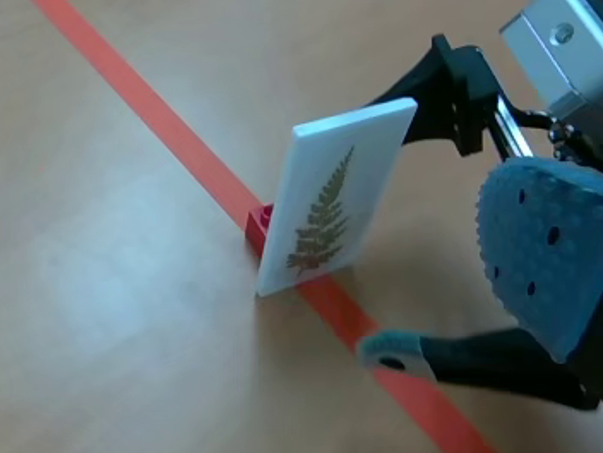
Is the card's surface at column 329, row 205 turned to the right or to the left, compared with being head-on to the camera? right
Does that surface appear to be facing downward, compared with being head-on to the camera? yes
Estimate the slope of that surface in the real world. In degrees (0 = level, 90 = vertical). 83°
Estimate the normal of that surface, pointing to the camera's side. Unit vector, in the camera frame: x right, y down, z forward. [0.45, 0.74, -0.50]
